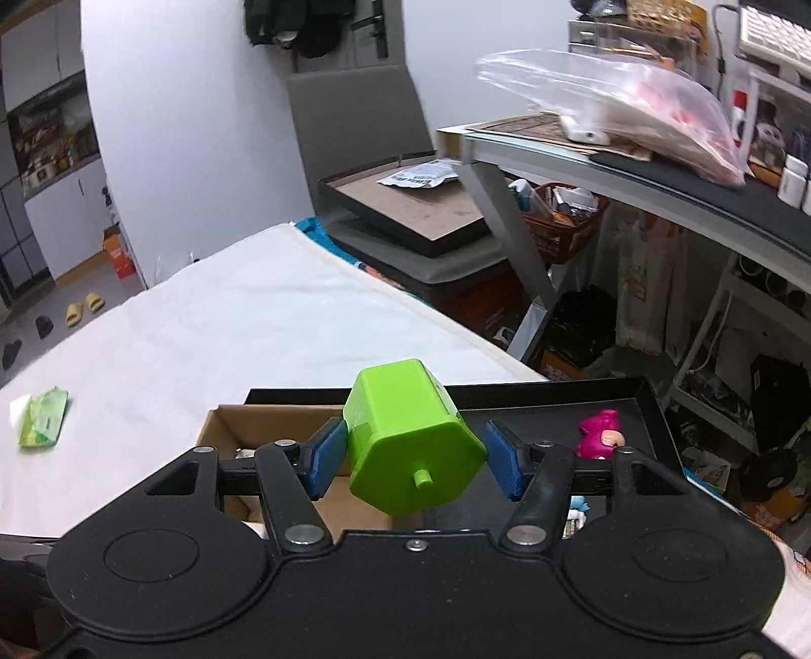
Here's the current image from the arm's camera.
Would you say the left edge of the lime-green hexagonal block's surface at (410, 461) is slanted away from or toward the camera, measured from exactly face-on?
toward

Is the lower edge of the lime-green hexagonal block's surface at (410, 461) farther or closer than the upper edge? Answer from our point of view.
farther

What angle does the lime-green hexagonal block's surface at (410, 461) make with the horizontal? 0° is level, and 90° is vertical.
76 degrees

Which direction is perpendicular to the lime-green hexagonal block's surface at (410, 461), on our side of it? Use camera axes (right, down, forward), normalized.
(0.17, 0.40, -0.90)

